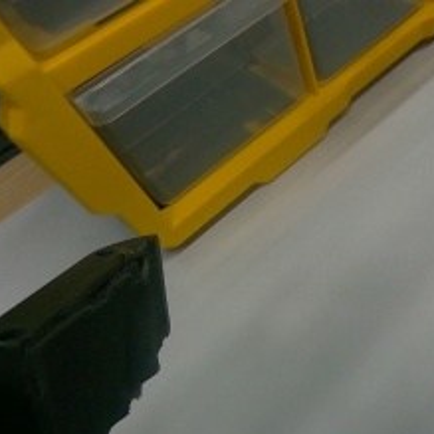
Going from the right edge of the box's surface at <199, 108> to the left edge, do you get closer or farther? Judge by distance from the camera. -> Closer
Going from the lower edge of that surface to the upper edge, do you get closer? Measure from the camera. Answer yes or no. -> Yes
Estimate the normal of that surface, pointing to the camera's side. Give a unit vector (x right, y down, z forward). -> [0.59, 0.51, -0.63]
